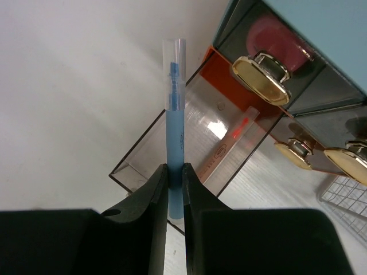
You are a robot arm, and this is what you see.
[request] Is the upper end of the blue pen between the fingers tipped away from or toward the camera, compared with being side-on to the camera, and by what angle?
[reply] 14° toward
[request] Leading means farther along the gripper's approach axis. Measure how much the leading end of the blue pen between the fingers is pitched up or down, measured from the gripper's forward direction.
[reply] 54° up
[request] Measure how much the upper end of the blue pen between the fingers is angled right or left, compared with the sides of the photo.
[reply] 0°
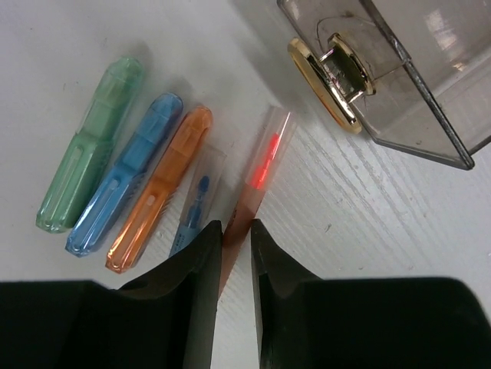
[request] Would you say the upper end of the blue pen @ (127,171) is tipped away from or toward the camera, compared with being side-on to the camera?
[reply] Toward
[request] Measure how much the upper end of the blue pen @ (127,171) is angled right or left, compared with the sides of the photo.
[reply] 32° right
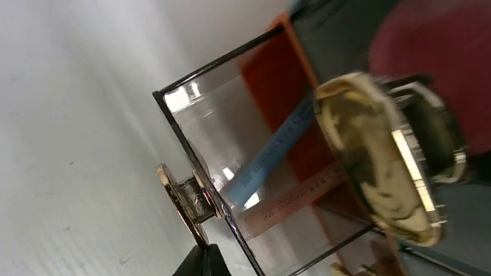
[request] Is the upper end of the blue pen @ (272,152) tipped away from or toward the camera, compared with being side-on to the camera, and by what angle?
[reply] 13° toward
